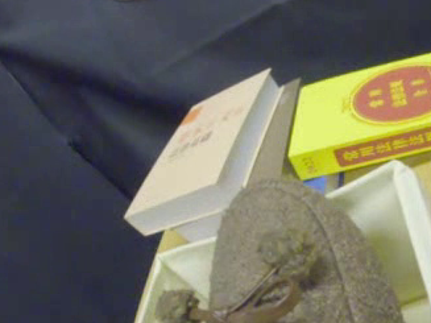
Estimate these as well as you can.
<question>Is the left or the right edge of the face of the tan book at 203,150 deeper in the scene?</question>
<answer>The left edge</answer>
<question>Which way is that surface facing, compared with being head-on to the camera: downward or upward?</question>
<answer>Upward</answer>
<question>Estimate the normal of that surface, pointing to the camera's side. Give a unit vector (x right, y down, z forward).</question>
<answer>x=-0.62, y=-0.68, z=-0.39</answer>
